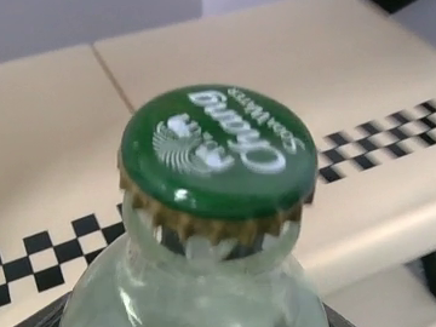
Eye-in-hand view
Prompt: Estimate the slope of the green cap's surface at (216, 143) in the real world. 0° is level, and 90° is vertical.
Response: 3 deg.

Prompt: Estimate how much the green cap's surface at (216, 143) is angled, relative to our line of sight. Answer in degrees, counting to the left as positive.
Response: -5

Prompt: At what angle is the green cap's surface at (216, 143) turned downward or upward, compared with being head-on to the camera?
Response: Up by 48 deg.

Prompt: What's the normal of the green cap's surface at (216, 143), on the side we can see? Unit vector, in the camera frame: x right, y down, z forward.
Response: x=0.06, y=-0.72, z=-0.69

